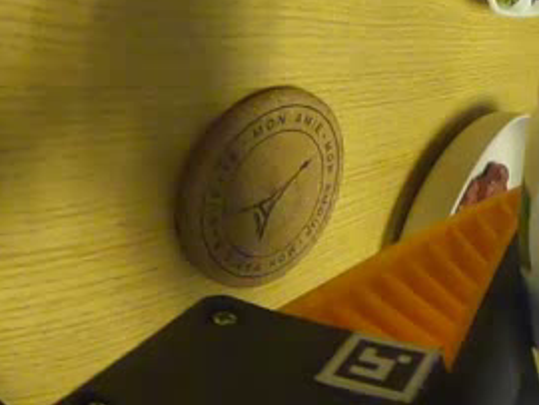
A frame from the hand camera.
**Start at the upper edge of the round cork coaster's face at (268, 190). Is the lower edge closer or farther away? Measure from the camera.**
Farther away.

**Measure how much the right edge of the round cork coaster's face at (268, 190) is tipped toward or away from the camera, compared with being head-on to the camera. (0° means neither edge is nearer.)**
50 deg away from the camera.

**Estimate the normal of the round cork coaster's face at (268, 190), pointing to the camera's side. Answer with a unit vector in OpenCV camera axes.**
[0.74, 0.30, -0.60]

